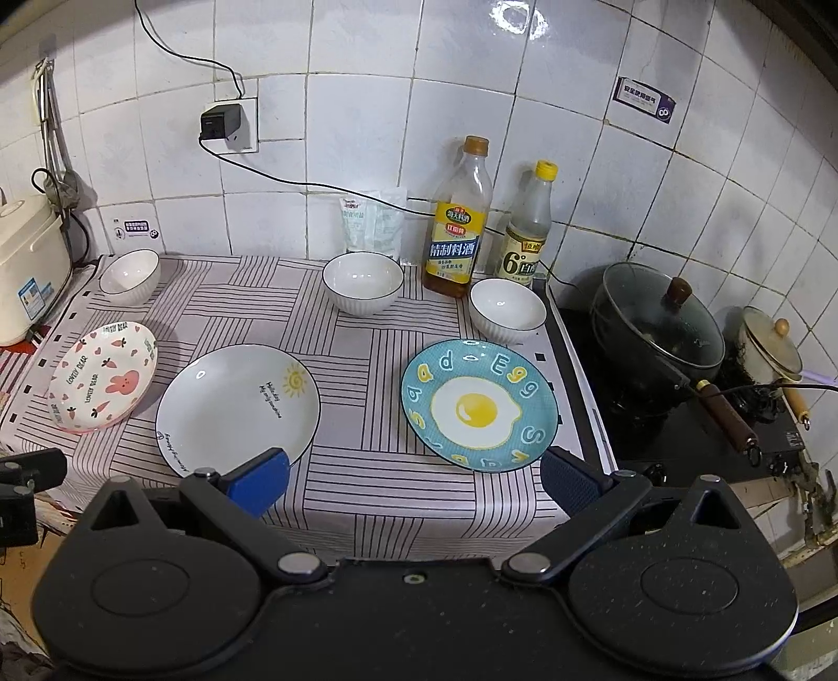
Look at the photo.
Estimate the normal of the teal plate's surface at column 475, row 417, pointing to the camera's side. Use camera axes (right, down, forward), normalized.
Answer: x=0.12, y=-0.70, z=-0.70
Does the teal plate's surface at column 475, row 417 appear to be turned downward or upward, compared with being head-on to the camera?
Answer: Upward
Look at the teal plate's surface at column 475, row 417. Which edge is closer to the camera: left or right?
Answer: The left edge
